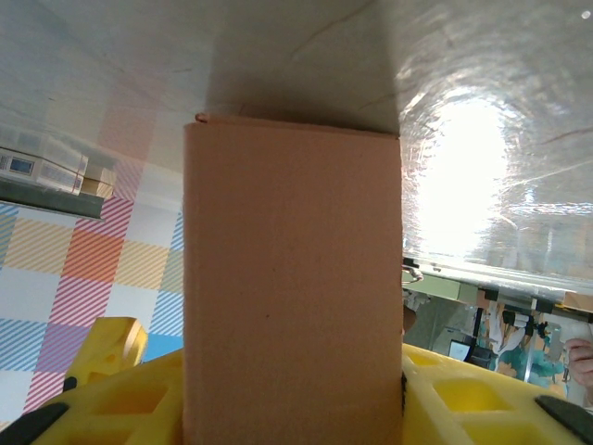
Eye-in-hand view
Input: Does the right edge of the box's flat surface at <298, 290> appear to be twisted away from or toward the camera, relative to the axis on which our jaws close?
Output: away from the camera
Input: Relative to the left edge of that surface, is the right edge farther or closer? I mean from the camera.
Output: farther
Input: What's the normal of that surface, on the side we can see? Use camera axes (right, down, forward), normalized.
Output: x=0.22, y=-0.01, z=-0.97
